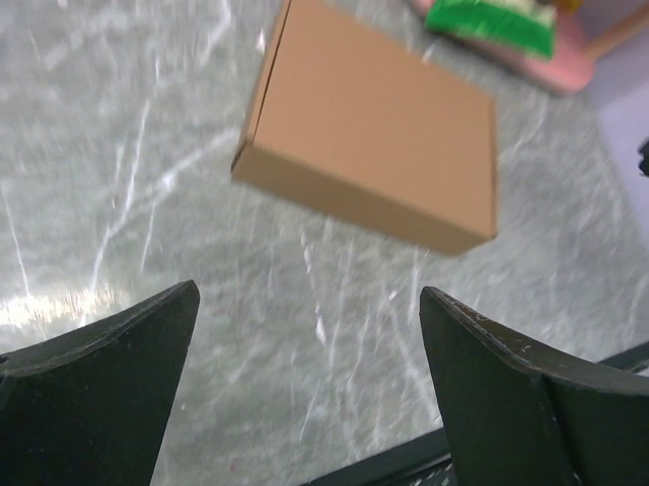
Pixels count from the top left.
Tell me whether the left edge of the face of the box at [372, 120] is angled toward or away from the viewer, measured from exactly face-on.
Toward
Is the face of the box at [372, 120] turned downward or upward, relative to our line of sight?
Up
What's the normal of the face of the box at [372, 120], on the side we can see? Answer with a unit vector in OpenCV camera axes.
[0.43, -0.27, -0.86]
